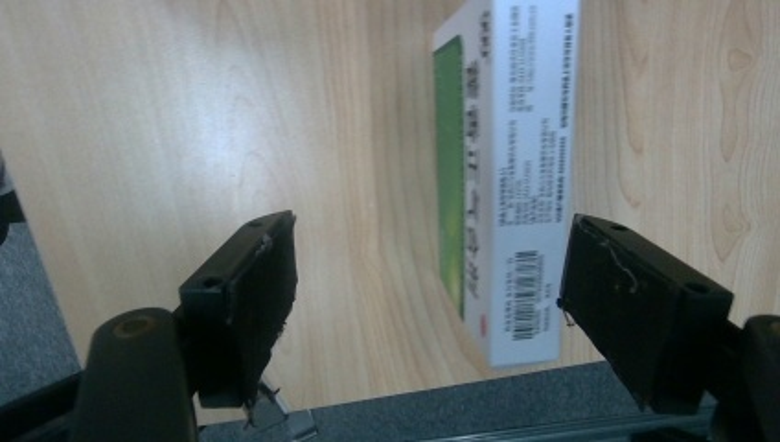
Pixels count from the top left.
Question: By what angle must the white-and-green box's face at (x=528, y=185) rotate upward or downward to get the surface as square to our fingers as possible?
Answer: turn it 3° downward

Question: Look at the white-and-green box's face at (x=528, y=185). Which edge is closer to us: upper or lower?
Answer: the upper edge

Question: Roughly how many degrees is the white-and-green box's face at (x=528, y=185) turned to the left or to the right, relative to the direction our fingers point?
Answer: 3° to the right

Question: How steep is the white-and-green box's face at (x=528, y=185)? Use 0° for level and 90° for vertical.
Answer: 3°

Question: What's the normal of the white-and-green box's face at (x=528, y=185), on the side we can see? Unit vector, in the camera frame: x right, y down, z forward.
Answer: [0.05, 0.26, -0.96]

